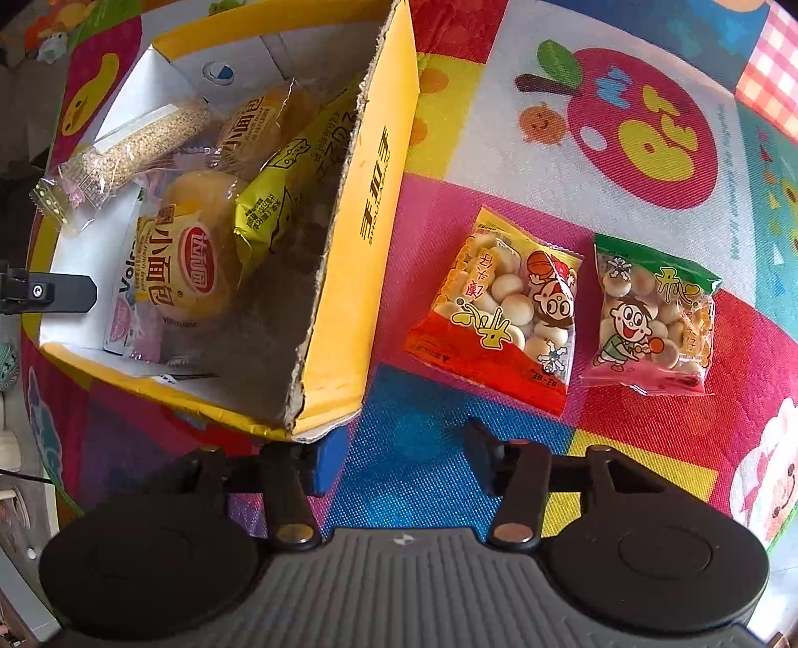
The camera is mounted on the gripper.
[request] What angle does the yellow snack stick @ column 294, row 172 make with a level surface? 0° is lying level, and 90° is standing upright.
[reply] 19 degrees.
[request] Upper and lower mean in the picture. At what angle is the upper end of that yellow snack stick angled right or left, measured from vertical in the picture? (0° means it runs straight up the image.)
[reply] Right by 37 degrees.
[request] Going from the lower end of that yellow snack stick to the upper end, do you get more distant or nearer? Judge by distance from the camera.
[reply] More distant.
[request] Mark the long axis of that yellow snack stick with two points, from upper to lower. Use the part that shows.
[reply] column 369, row 85 and column 228, row 268
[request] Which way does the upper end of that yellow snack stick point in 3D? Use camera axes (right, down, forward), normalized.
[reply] (0.34, -0.85, 0.40)
